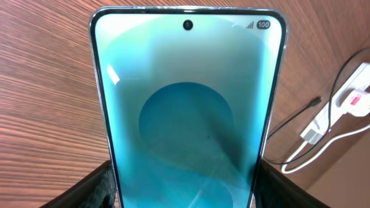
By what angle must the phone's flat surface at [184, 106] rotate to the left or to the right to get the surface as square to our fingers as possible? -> turn it right by 1 degree
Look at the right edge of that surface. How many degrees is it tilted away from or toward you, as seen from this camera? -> toward by 1 degree
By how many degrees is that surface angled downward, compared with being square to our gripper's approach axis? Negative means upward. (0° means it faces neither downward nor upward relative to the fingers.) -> -5
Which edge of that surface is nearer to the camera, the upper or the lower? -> upper
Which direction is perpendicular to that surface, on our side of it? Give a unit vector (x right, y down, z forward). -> x=-0.02, y=0.36, z=-0.93
